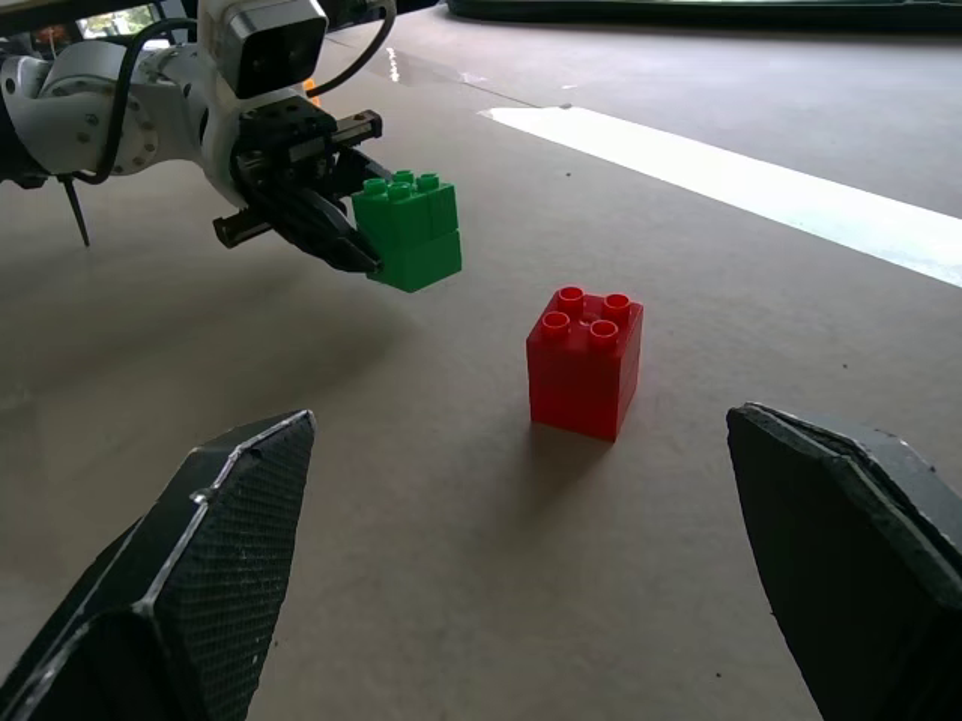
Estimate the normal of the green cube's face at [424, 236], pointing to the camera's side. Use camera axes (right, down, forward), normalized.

[0.56, 0.44, -0.70]

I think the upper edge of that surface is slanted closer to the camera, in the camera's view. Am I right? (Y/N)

Y

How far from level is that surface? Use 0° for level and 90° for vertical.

86°.

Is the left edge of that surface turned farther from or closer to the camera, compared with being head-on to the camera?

Closer.

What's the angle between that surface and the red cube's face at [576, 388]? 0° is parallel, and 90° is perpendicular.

61°.

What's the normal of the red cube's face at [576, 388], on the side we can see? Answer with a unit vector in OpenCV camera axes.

[-0.43, 0.64, -0.63]

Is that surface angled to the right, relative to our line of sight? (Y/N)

N

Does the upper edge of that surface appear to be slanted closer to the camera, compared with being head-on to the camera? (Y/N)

Y

